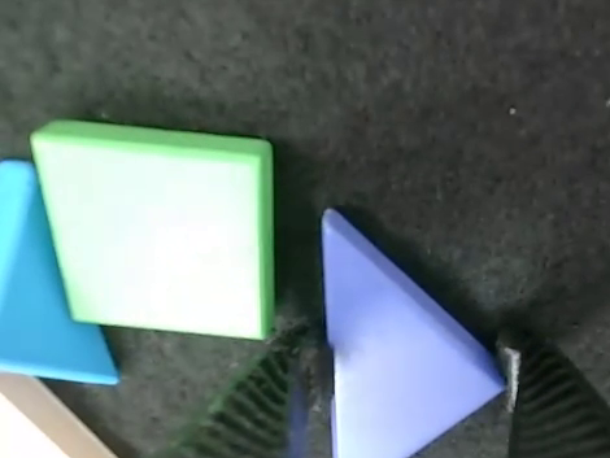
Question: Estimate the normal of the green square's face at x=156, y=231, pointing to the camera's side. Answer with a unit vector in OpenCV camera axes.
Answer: (-0.22, 0.46, -0.86)

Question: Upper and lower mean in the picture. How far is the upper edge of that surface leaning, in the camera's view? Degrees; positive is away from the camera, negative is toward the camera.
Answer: -30

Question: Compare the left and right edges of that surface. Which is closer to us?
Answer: Right.

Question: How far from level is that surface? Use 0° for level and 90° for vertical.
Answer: 2 degrees.

